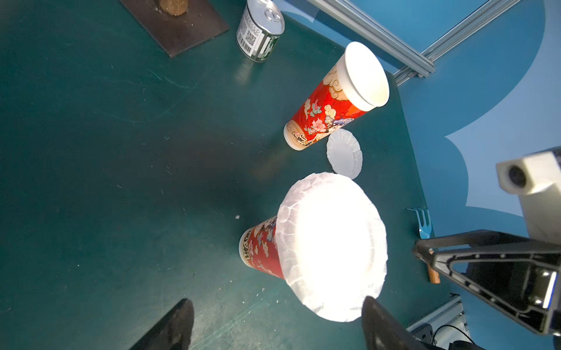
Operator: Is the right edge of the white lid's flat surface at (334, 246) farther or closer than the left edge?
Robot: Farther
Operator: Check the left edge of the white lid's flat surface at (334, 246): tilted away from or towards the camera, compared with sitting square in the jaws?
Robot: Towards
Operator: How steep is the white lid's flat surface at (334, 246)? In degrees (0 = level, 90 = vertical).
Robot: 7 degrees
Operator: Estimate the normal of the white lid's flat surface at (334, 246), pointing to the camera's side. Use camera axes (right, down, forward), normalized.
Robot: x=0.40, y=-0.31, z=-0.86
